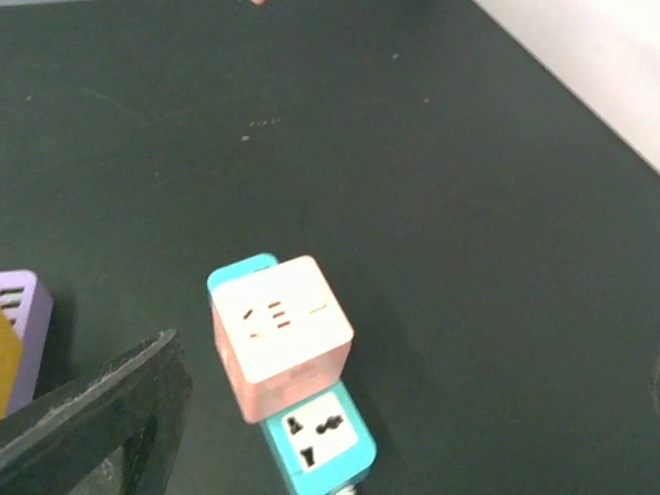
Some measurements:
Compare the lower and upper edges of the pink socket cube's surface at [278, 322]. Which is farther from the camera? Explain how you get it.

Normal (right, down, forward): [0.11, -0.57, -0.81]
Result: The upper edge.

